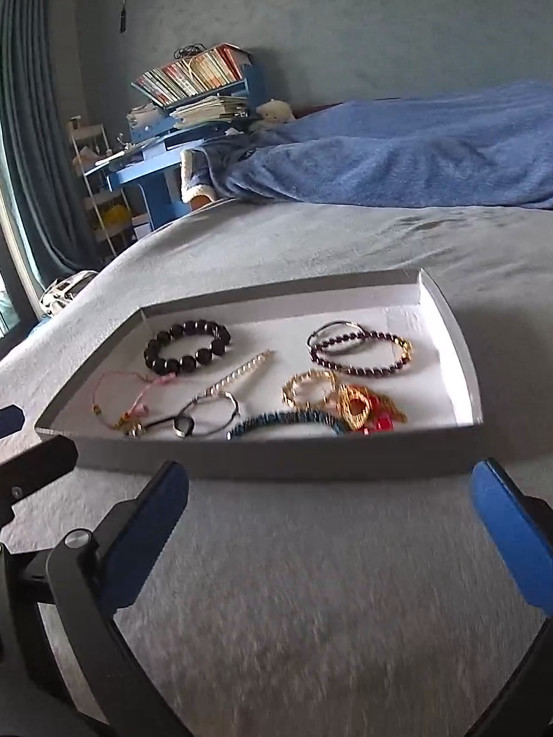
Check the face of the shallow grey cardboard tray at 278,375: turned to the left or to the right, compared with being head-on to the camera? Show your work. Normal (right, down, forward): x=-0.23, y=-0.79, z=-0.56
Result: left
